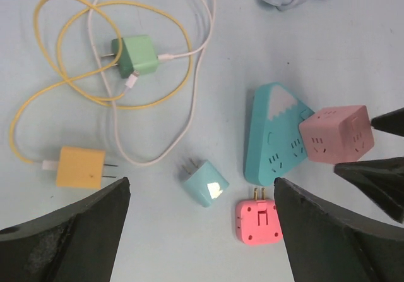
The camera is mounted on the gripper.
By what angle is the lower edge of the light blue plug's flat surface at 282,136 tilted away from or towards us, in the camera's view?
1° towards us
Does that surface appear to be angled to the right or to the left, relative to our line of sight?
To the right
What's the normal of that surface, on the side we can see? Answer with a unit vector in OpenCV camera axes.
(0.39, 0.00, -0.92)
